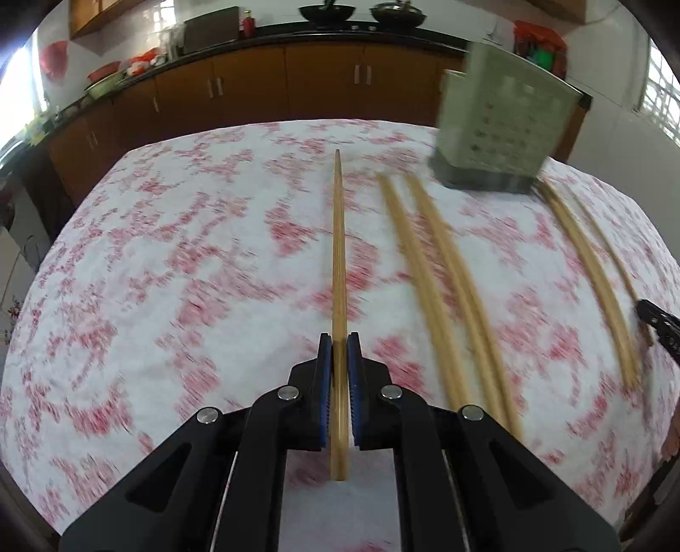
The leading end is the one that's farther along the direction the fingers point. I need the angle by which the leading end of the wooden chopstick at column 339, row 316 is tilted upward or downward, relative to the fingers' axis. 37 degrees up
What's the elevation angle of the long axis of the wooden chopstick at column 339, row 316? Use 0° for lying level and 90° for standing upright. 1 degree
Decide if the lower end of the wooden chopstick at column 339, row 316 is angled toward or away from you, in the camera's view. toward
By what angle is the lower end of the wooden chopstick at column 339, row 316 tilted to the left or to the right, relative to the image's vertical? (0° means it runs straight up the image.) 1 degree right
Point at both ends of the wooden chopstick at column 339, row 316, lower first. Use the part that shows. column 341, row 480 and column 337, row 149
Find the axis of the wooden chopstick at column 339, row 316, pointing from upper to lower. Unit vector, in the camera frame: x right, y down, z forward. [0.01, 0.79, -0.61]
